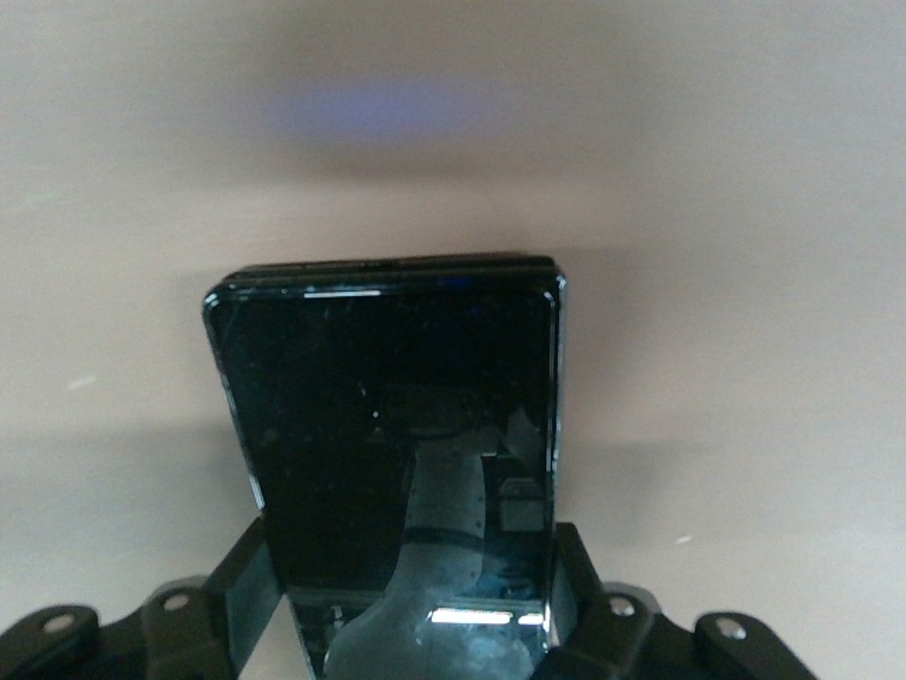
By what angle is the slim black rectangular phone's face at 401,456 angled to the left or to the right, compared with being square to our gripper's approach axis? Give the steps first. Normal (right, down, forward): (-0.07, 0.41, -0.91)
Fingers: (0.00, -0.11, 0.99)
Result: to the left by 4 deg
